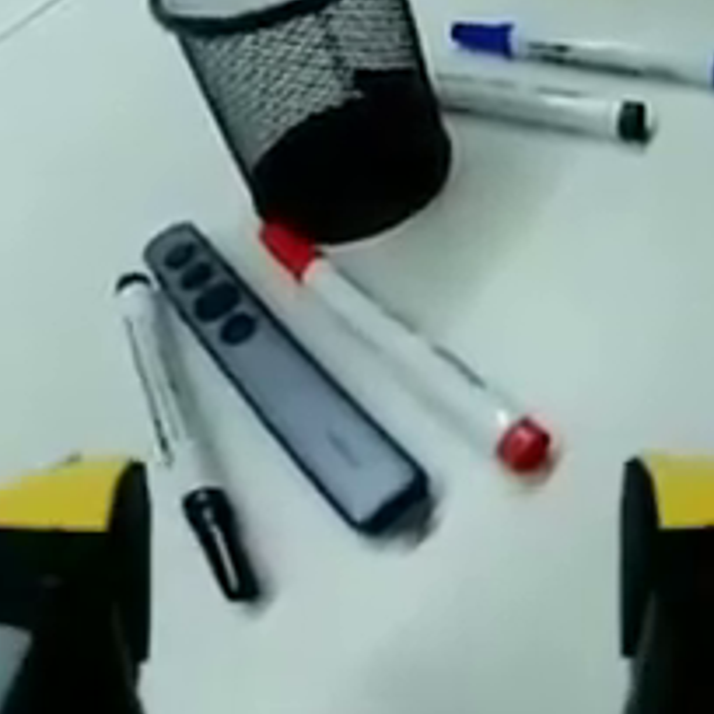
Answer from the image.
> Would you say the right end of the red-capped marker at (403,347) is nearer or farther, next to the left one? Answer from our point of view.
Nearer
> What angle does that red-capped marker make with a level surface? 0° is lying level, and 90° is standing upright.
2°
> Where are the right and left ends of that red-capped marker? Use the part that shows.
(547,463) and (263,225)
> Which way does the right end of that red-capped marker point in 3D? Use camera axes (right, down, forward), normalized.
[0.60, 0.56, -0.57]
